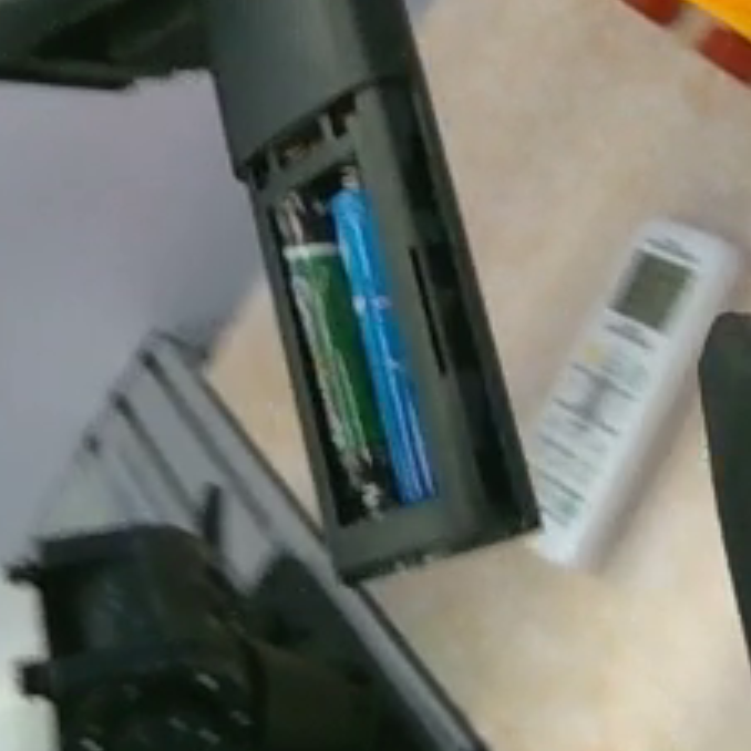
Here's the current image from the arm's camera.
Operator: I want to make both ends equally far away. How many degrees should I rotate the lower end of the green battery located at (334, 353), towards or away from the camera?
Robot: Turn it 10 degrees away from the camera
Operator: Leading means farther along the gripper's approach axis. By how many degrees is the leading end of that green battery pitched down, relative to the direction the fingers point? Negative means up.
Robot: -22
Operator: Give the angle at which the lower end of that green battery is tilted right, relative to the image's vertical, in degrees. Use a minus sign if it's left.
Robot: 14
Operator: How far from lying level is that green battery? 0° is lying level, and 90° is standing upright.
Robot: 25 degrees
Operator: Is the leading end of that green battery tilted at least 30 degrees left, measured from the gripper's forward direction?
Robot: No
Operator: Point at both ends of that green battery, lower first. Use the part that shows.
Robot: (375, 511) and (294, 199)
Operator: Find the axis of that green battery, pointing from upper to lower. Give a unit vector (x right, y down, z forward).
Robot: [0.25, 0.96, -0.14]
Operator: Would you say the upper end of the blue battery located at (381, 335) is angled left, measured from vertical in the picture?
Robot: Yes
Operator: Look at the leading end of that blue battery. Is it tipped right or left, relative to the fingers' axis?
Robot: Left
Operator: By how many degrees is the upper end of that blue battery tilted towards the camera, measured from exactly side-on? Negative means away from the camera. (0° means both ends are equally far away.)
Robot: -8
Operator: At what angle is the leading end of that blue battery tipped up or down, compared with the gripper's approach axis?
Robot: 24 degrees up
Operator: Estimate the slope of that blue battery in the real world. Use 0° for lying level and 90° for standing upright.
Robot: 25 degrees
